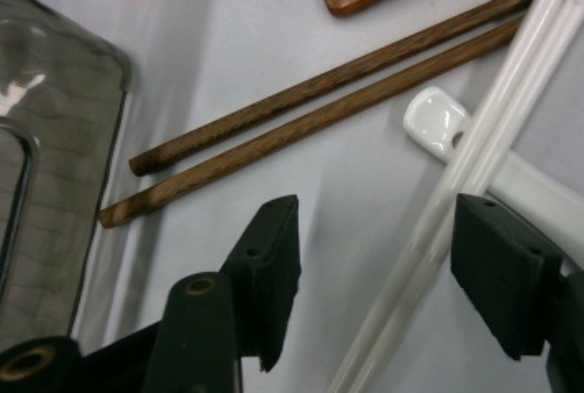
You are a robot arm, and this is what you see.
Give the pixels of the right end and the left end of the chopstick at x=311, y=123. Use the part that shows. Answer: x=521, y=26 and x=101, y=223
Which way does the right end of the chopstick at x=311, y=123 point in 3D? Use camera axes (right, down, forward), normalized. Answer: [0.89, -0.41, -0.22]
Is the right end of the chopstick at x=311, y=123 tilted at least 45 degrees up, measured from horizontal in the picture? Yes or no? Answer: no
